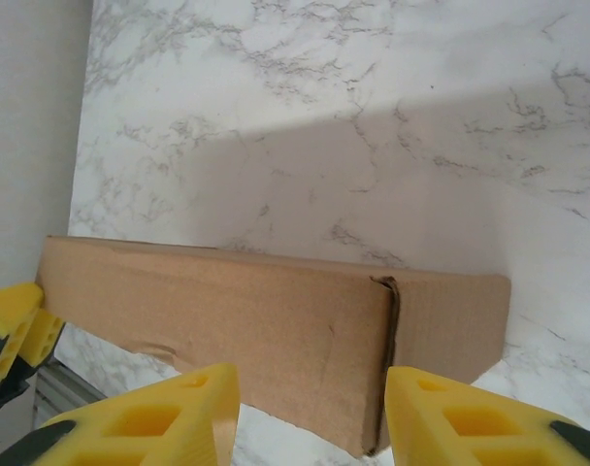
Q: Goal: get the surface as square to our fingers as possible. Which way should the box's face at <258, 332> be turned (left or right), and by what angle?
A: turn it 40° right
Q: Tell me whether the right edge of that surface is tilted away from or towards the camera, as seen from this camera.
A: towards the camera
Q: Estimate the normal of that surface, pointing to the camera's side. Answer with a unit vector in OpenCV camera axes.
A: [-0.63, -0.07, -0.77]
